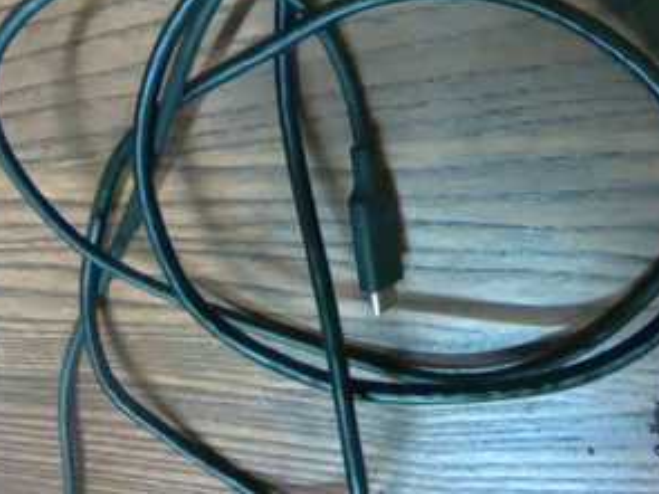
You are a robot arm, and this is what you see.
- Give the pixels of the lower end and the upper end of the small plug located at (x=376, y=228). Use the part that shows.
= (x=385, y=315) and (x=368, y=145)
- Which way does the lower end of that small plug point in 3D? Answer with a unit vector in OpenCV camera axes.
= (0.11, 0.93, 0.34)
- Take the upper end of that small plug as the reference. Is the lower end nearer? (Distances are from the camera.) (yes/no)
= no
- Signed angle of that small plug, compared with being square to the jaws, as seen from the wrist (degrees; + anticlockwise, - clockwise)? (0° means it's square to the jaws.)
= 7
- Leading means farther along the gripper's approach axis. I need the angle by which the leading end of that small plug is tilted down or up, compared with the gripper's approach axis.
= up by 73°
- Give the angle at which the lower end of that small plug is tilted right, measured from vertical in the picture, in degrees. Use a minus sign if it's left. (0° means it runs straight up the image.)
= 6
